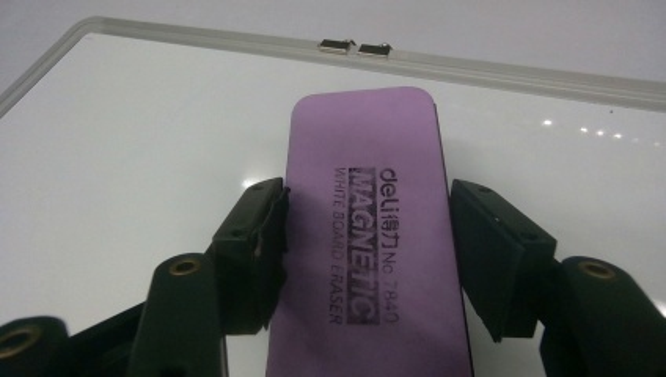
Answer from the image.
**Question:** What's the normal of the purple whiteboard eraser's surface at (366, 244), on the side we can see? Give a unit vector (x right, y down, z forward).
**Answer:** (-0.15, -0.40, -0.91)

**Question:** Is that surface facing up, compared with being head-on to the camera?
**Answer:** yes

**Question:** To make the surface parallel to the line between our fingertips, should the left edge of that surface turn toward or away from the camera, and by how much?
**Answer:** turn it 9° toward the camera

